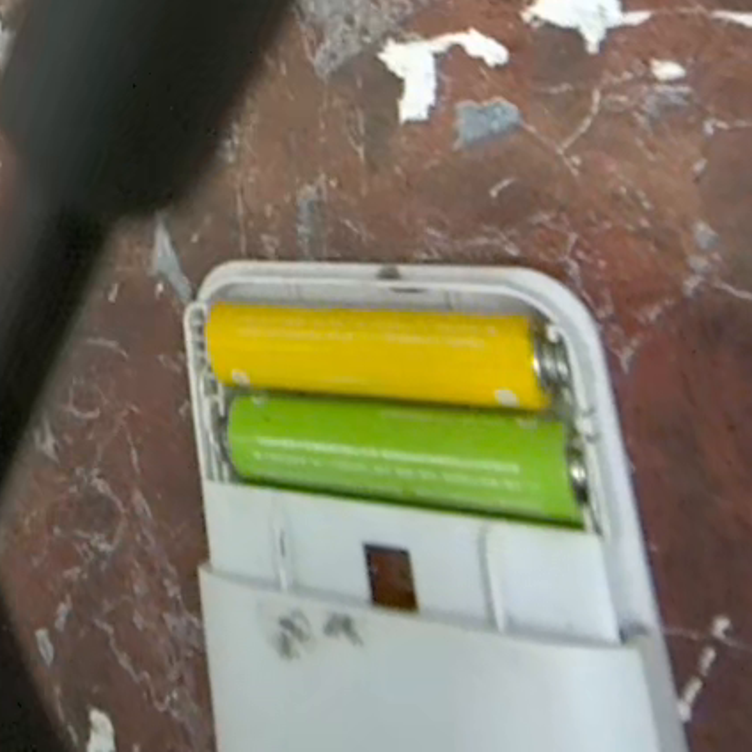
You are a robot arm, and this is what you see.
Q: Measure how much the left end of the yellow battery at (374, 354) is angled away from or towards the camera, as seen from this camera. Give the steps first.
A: Ends: left (204, 338); right (562, 373)
Axis, right to left (right, down, forward): [-0.95, 0.00, 0.32]
Result: Away by 19 deg.
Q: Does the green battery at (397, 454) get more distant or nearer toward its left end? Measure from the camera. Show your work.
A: Ends: left (226, 435); right (586, 476)
Axis, right to left (right, down, forward): [-0.95, 0.03, 0.32]
Result: More distant.
